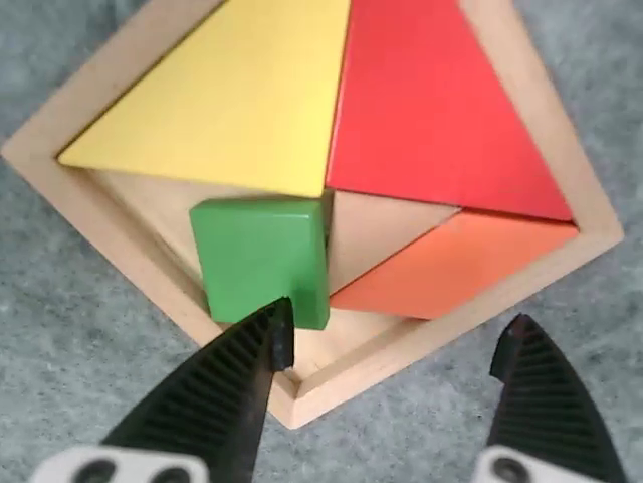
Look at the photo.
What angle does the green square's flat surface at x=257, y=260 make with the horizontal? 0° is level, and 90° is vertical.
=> 12°.
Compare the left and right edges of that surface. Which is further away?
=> Left.
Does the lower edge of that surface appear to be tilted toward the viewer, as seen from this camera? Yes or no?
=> No.
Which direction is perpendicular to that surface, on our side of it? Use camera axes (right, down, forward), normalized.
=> (-0.22, 0.39, -0.90)
